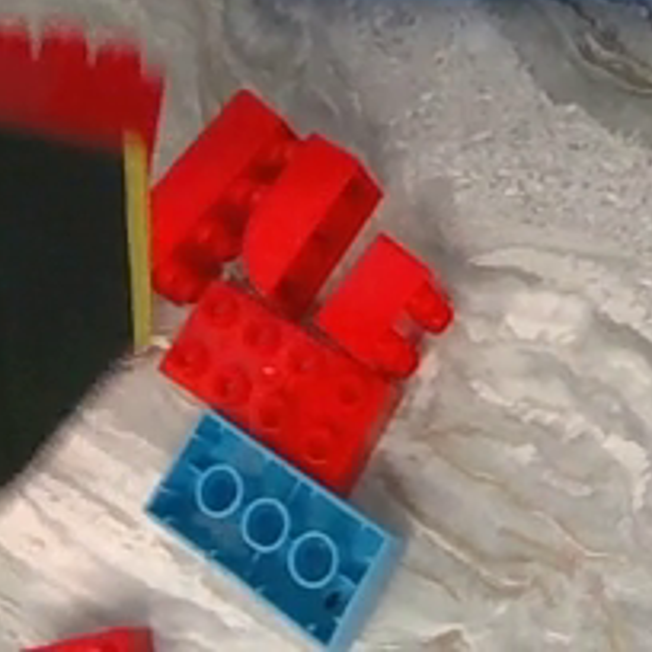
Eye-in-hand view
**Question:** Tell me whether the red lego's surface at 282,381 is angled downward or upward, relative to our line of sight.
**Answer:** Up.

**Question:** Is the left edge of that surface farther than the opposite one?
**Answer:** Yes.

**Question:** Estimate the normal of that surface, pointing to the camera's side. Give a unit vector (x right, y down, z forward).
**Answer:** x=-0.28, y=-0.19, z=-0.94

